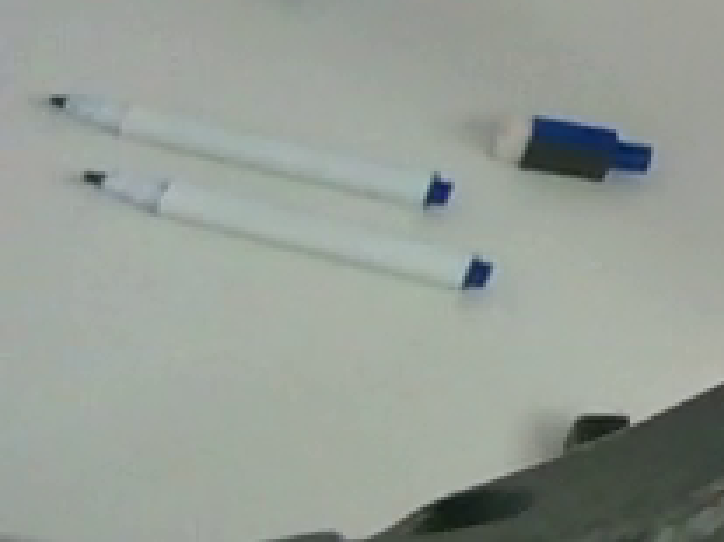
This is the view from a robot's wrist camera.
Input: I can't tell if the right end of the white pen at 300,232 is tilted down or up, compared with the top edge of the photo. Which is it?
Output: down
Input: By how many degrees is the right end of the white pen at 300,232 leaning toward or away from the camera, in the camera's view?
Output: toward by 9°
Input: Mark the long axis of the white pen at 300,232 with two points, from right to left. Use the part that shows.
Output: 489,279 and 82,178
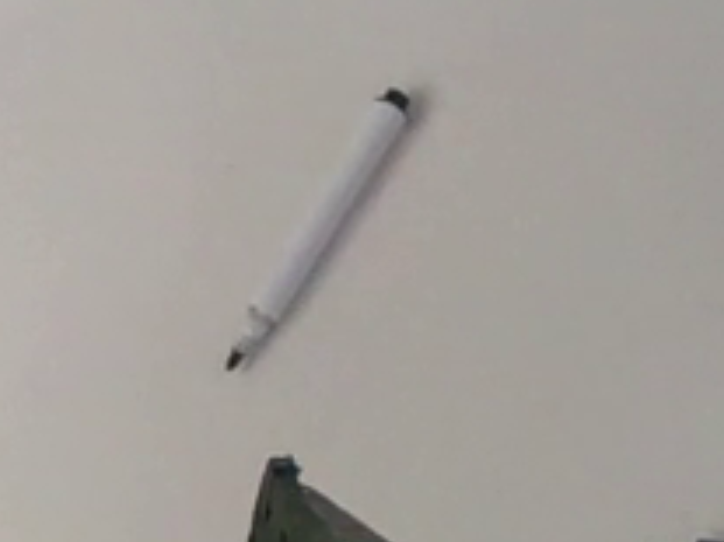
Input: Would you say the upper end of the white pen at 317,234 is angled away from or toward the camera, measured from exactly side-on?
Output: away
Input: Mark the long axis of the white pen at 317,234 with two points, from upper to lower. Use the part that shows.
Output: 407,94 and 231,370
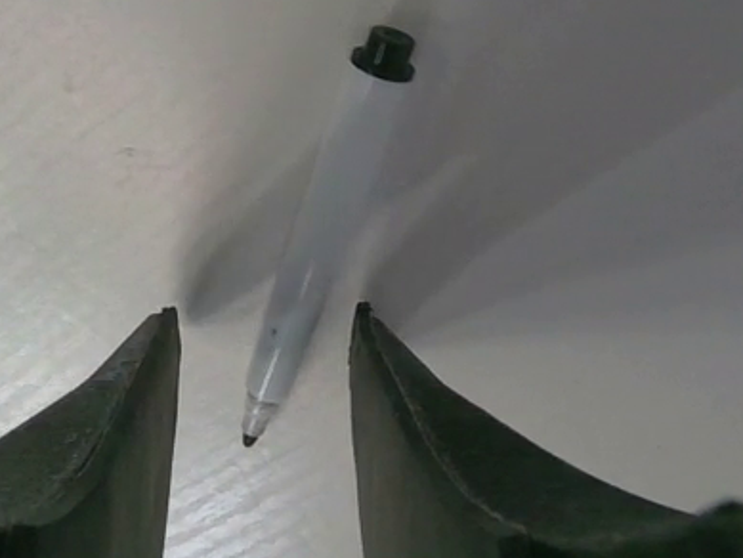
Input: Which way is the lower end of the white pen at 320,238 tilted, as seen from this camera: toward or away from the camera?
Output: away
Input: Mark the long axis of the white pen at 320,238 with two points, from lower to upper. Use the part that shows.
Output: 242,445 and 398,30
